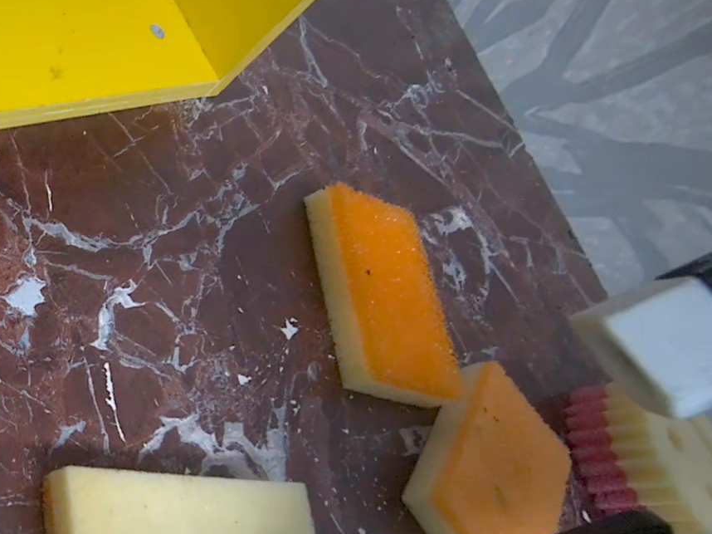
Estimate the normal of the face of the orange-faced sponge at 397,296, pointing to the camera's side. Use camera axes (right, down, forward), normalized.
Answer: [0.78, -0.41, -0.48]
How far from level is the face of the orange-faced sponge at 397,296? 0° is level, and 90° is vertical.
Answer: 1°
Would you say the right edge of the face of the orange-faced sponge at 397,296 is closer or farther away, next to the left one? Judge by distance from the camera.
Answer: farther away
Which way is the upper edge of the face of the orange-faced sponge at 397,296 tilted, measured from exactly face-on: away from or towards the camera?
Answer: away
